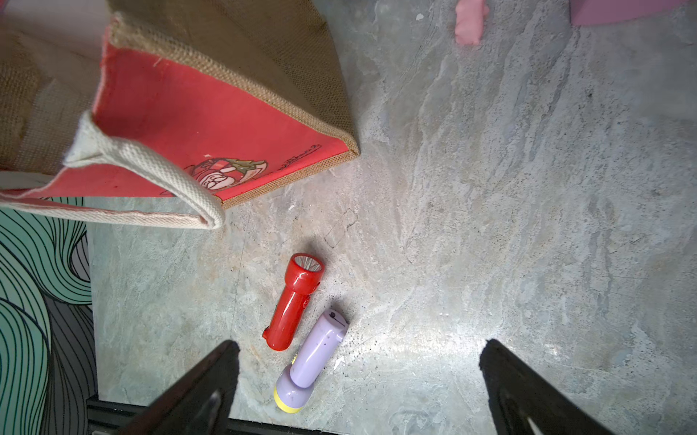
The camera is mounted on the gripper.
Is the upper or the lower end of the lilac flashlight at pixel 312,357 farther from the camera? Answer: lower
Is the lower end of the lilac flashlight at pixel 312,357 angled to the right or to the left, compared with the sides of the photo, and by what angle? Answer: left by 30 degrees
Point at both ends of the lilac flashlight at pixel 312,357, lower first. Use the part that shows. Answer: 282,410 and 337,312
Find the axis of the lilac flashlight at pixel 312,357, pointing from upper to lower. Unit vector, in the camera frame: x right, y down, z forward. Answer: x=-0.50, y=0.85, z=0.14
